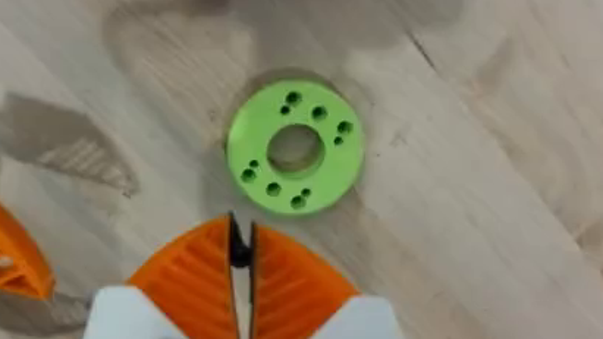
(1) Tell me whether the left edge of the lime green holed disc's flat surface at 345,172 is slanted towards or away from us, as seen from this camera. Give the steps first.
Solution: Normal (right, down, forward): [0.10, 0.30, -0.95]
Result: towards
